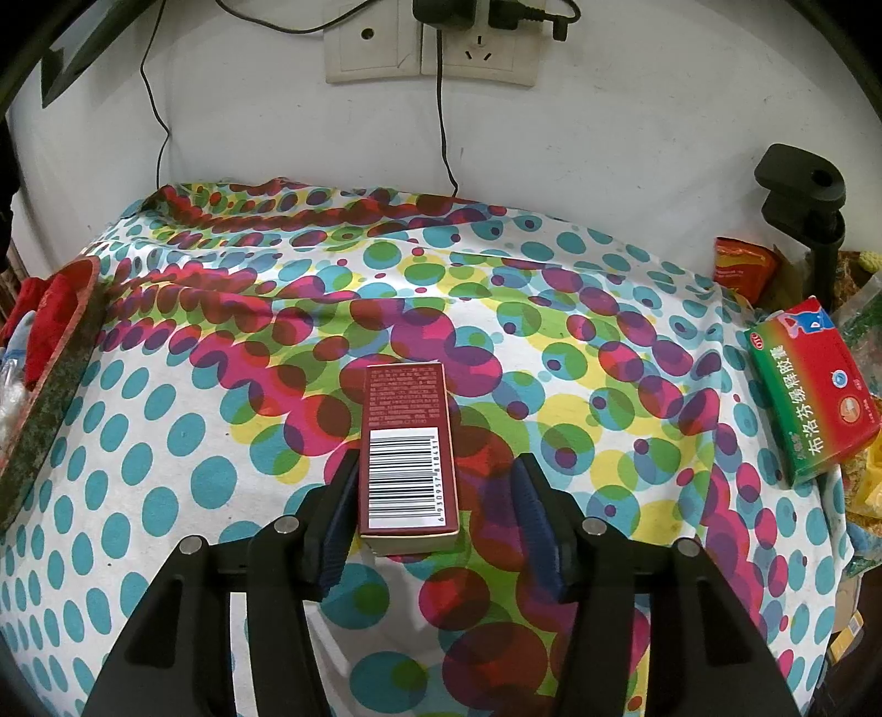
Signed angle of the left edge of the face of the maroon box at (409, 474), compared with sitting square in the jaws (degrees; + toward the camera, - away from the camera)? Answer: 4
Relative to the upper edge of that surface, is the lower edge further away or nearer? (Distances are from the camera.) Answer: Nearer.
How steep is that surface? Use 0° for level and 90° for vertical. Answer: 2 degrees.
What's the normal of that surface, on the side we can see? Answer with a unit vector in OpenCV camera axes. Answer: x=0.08, y=-0.60, z=-0.80
